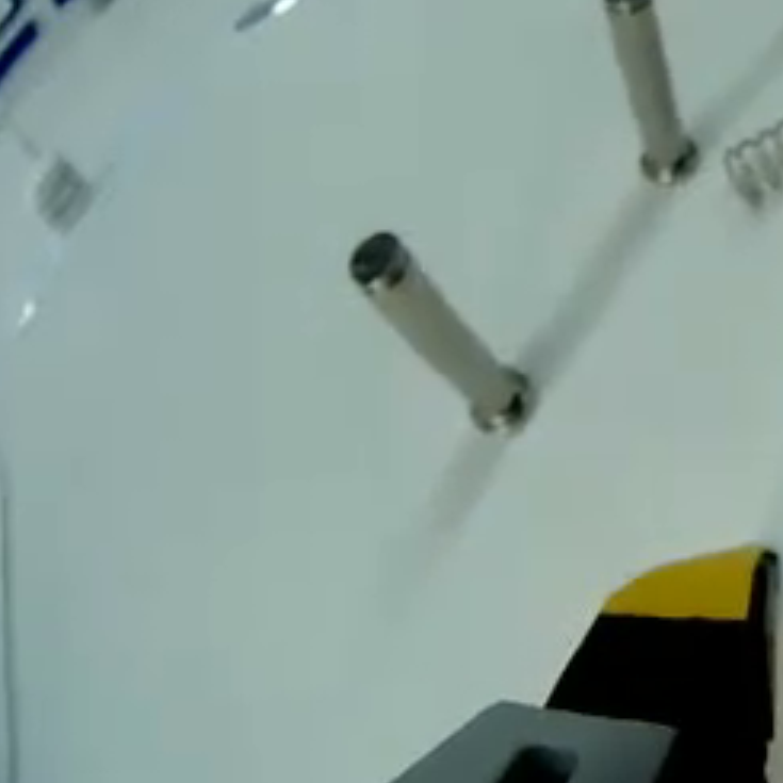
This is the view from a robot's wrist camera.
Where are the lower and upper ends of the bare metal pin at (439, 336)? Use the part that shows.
(522, 423) and (362, 245)
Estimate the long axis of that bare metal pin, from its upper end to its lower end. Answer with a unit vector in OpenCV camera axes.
x=0.52, y=0.41, z=0.74
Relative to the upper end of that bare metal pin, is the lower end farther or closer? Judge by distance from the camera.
Farther.
